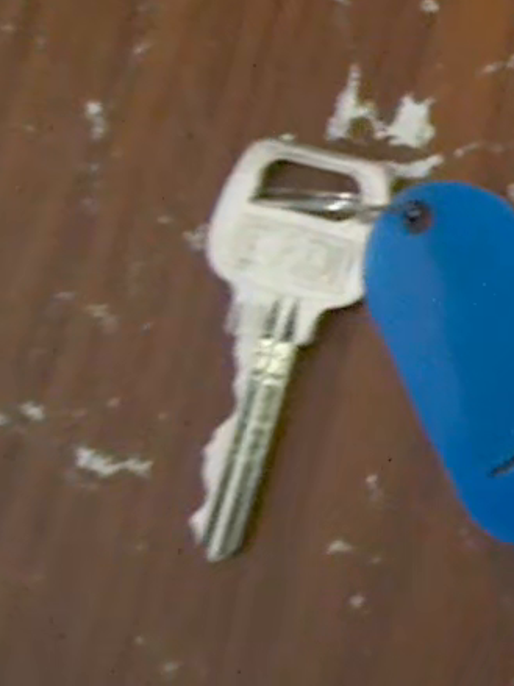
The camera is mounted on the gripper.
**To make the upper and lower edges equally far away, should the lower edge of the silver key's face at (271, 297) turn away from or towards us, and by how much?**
turn it 4 deg away from us

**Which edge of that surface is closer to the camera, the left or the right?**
the right edge

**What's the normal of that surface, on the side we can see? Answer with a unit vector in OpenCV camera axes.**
(-0.64, -0.03, -0.77)

